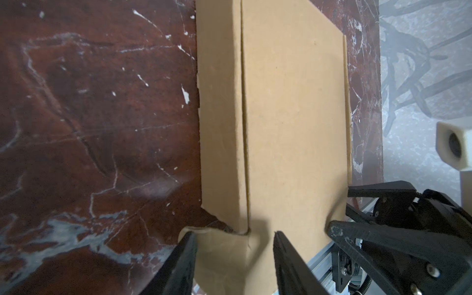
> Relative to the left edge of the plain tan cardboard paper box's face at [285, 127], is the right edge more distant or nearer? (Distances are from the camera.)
more distant
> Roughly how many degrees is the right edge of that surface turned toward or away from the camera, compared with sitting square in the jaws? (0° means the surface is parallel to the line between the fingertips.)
38 deg away from the camera
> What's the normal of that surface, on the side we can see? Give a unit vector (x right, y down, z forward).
x=0.63, y=-0.03, z=-0.78
